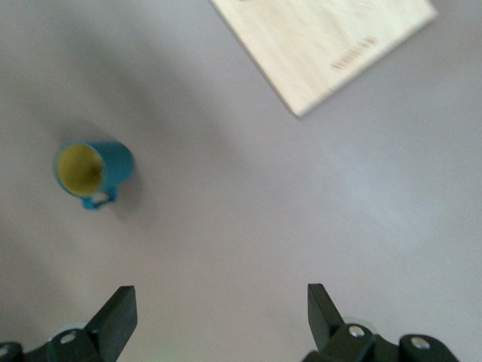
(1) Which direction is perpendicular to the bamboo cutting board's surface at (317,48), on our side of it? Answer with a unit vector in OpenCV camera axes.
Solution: [-0.12, 0.19, -0.97]
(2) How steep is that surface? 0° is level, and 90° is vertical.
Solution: 1 degree
